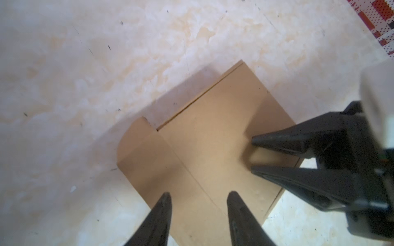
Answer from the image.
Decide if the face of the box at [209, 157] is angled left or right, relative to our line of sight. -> Right
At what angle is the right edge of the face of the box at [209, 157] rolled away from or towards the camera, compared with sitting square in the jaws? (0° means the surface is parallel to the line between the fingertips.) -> Away by 14 degrees
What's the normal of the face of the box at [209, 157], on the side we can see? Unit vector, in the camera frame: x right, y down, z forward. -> x=0.23, y=-0.23, z=-0.95
